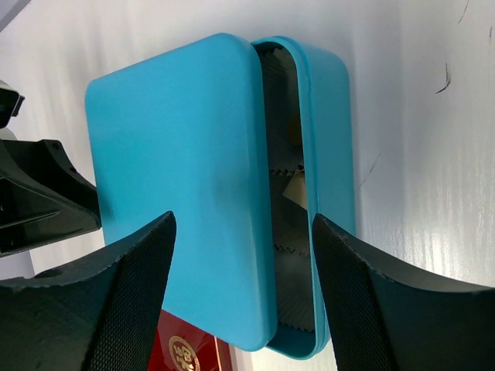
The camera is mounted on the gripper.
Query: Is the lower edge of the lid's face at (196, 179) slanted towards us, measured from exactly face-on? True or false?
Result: False
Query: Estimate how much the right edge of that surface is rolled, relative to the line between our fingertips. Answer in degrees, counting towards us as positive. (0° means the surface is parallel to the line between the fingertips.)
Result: 38
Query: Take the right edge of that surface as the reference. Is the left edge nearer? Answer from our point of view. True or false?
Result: False
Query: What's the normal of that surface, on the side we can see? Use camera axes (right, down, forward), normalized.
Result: (-0.61, 0.17, -0.77)
